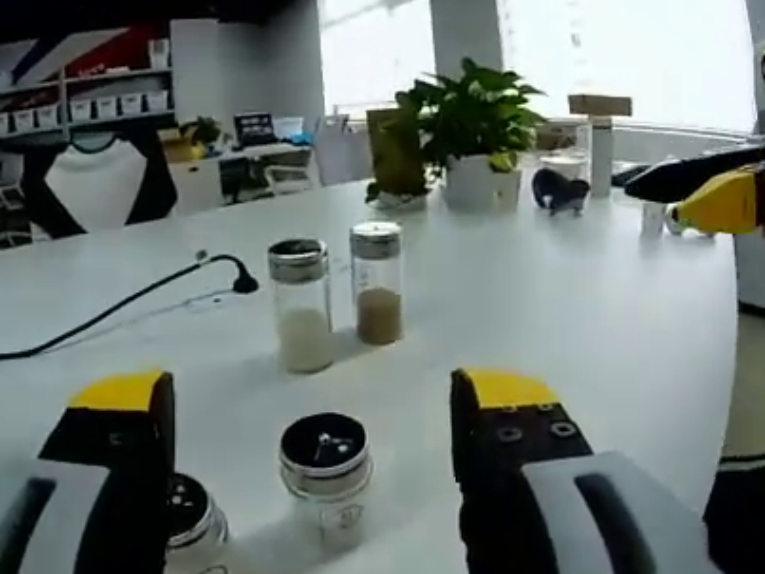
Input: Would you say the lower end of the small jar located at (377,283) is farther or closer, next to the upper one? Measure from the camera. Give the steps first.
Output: Ends: lower (380,345); upper (372,221)
Axis, upper to lower (right, down, forward): (0.06, 0.90, 0.43)
Result: Farther
